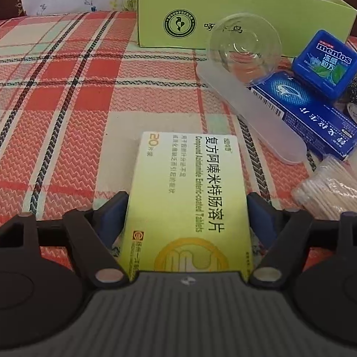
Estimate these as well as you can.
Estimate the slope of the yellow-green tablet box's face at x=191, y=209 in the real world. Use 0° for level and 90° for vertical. 4°.
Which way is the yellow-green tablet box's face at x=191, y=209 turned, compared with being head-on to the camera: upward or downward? Upward.
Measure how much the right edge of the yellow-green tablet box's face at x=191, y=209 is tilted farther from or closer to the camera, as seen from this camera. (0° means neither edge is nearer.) 2° farther from the camera.
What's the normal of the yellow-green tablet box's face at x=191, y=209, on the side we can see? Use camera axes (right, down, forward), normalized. [0.00, -0.60, -0.80]
